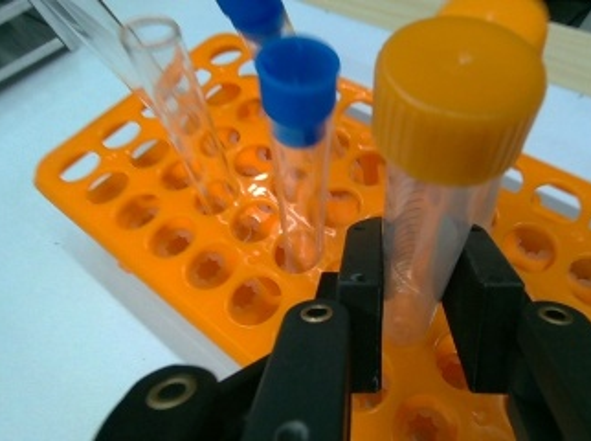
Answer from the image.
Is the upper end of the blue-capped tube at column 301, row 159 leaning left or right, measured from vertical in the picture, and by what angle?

1° left.

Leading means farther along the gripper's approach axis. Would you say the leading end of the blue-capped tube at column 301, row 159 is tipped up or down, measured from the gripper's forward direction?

Down.

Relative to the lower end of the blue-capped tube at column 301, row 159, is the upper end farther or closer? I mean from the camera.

Closer.

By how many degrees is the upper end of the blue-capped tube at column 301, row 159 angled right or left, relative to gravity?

11° right.

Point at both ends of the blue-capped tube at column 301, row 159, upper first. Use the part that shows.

column 300, row 37 and column 302, row 271

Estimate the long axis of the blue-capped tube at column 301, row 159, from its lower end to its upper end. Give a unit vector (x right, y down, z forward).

x=-0.02, y=-0.51, z=-0.86

